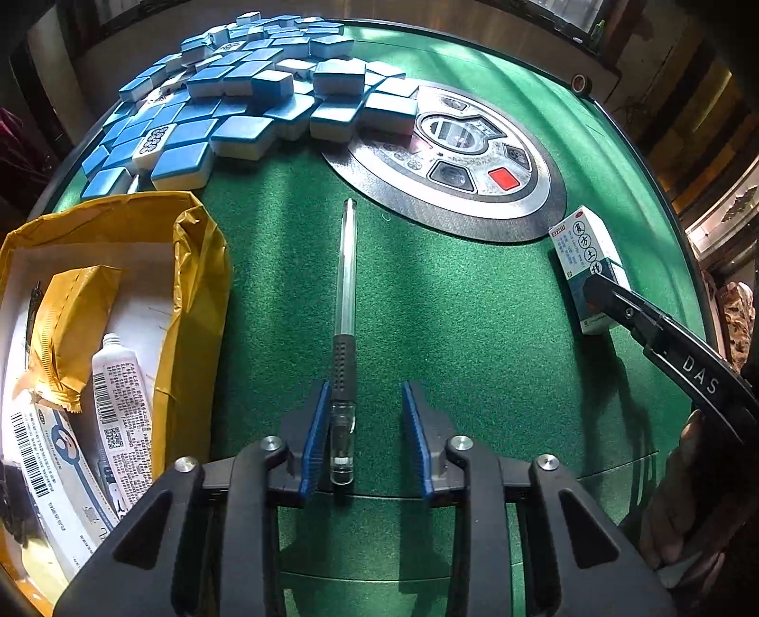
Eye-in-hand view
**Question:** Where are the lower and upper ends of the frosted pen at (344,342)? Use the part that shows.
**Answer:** (341,484) and (350,198)

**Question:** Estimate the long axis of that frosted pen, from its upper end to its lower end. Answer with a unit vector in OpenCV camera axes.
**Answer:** (0.02, 0.91, -0.42)

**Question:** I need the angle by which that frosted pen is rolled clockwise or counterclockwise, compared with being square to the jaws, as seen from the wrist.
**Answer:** 0°.

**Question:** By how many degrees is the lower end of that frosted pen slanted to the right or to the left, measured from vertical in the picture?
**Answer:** 2° left.

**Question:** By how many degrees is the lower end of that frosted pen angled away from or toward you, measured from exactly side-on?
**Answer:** 23° toward.

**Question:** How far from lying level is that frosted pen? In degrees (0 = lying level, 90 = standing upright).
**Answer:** 3°.

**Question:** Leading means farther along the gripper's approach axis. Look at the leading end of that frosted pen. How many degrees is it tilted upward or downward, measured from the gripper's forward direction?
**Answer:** 51° up.

